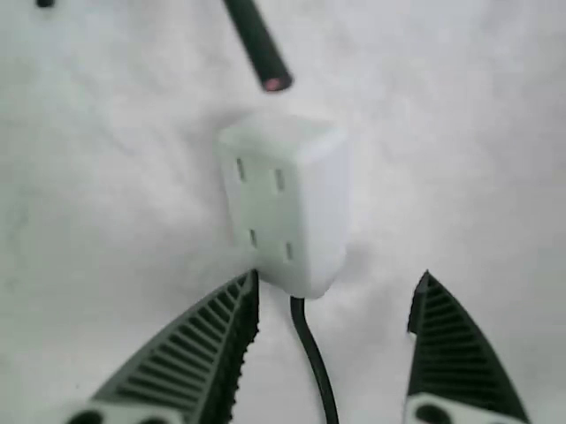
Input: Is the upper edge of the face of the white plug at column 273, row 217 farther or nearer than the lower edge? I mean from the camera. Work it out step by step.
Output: Normal (right, down, forward): (-0.57, 0.49, -0.66)
Result: Nearer.
